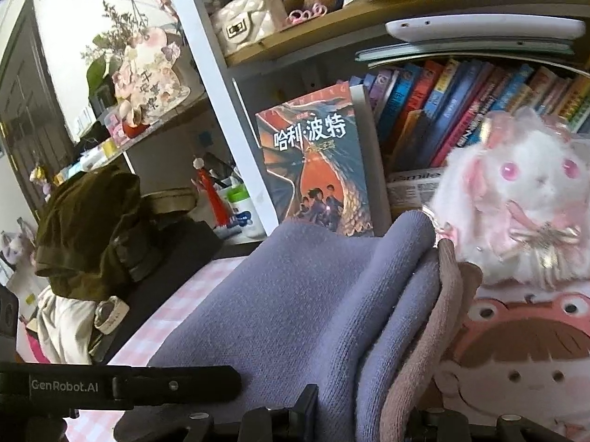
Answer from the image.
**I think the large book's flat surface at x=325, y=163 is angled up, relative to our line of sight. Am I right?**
no

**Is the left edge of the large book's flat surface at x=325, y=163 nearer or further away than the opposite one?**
further away

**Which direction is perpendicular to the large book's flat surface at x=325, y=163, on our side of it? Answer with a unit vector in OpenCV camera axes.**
(-0.67, 0.26, -0.69)

